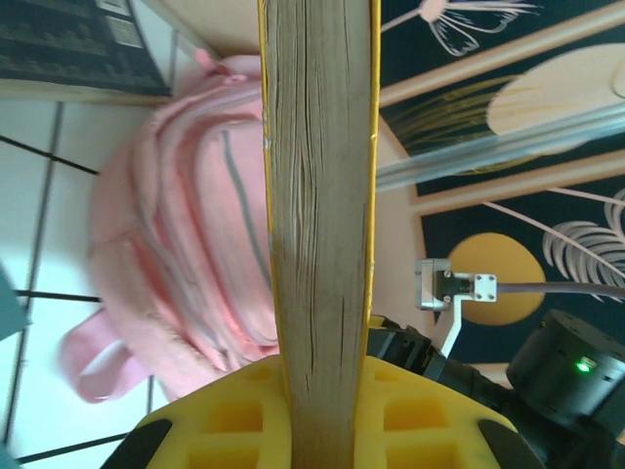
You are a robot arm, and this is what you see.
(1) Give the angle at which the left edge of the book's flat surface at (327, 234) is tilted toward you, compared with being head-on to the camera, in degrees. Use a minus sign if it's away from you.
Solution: -10
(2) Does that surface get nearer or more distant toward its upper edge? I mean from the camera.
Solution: Nearer
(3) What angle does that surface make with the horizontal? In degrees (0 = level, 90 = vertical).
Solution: 75 degrees
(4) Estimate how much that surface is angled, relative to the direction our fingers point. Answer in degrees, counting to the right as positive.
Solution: -12
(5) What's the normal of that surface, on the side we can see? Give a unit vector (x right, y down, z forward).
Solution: x=-0.21, y=0.15, z=-0.97
